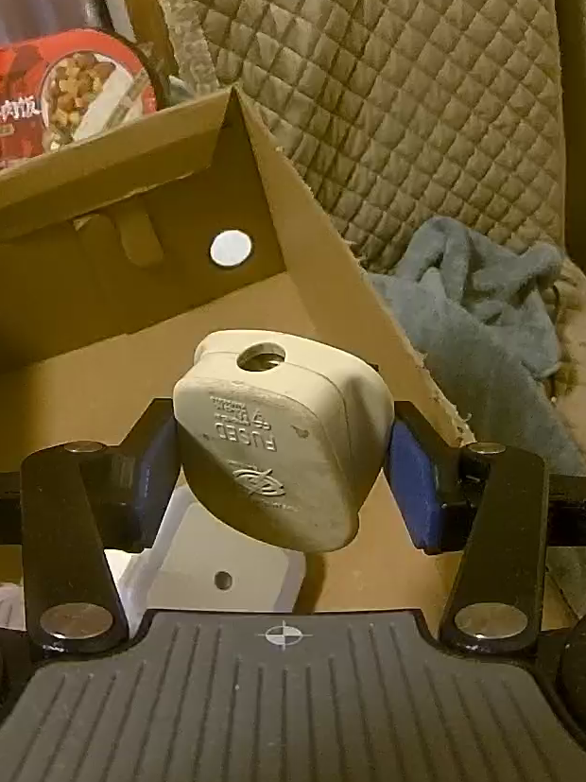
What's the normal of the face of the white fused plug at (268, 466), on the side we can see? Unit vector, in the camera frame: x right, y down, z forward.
[-0.34, 0.48, -0.81]
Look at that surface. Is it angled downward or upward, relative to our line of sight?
downward
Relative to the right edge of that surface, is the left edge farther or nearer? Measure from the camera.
farther
